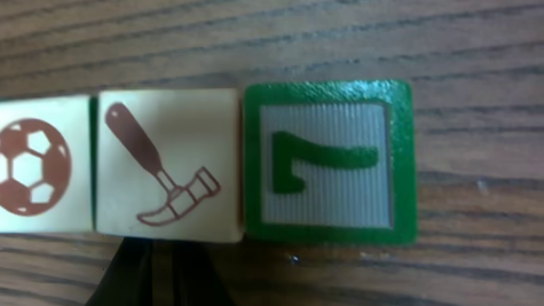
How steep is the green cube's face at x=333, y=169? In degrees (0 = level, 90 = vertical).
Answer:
2°
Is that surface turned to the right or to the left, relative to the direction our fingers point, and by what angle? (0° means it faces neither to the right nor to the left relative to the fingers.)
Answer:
left by 14°
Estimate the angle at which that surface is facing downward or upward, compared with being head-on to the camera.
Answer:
down by 5°
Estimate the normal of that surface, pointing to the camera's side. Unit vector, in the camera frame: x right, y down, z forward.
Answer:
[0.03, 0.05, -1.00]
